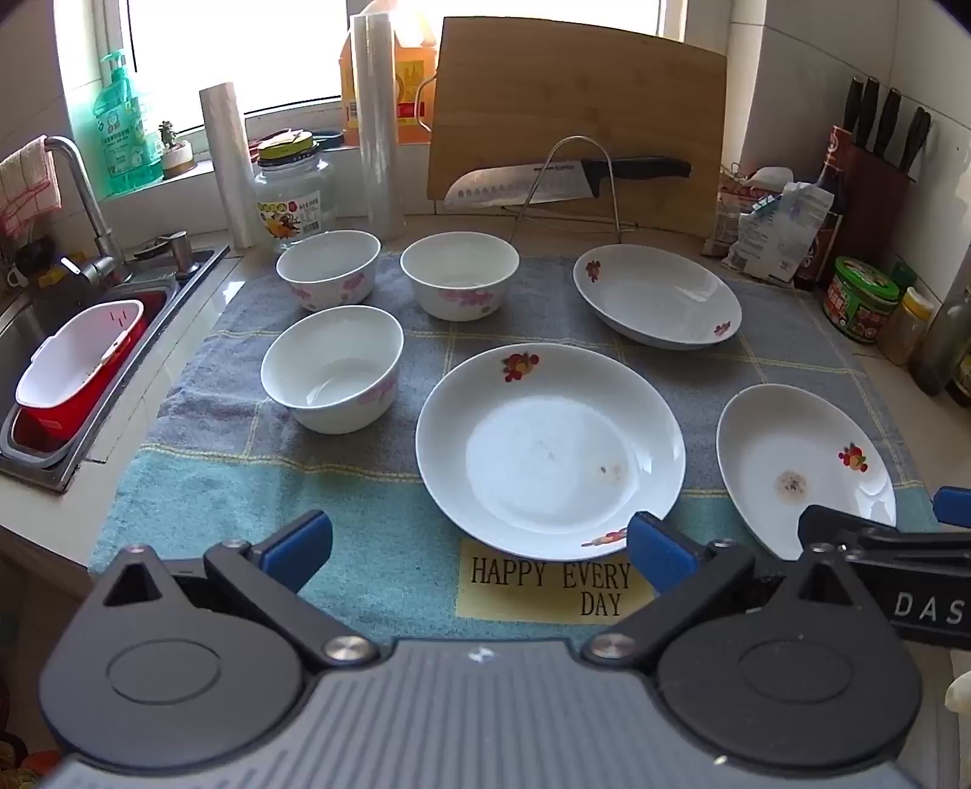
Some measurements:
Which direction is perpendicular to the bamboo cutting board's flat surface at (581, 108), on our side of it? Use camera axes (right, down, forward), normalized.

x=-0.12, y=0.40, z=-0.91

